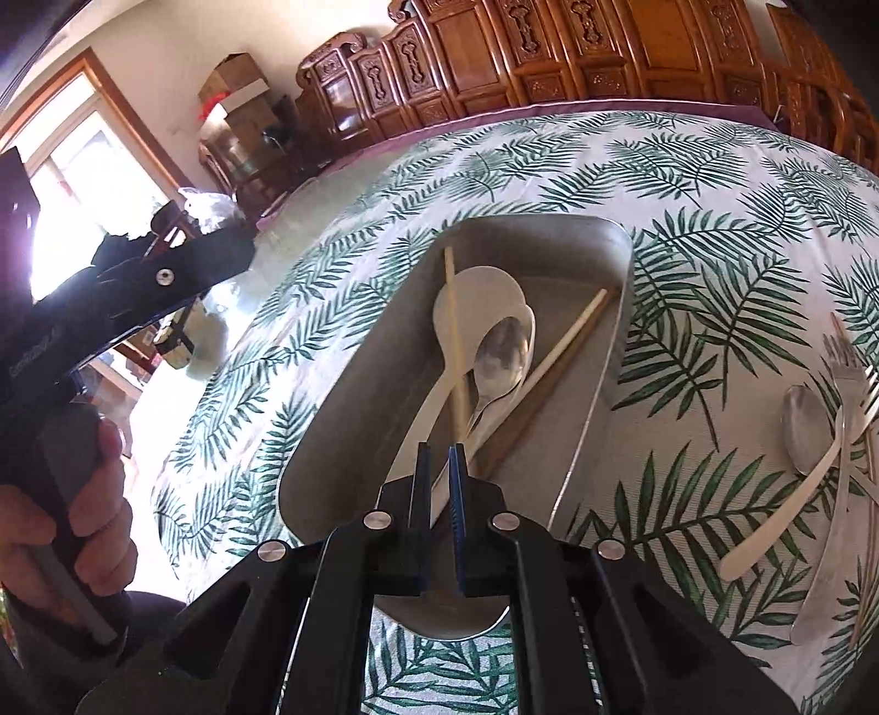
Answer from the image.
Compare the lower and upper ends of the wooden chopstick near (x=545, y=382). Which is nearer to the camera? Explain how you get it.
Ends: lower (x=476, y=472); upper (x=607, y=288)
Axis, upper to lower (right, down, forward): [-0.63, 0.75, -0.20]
Result: The lower end
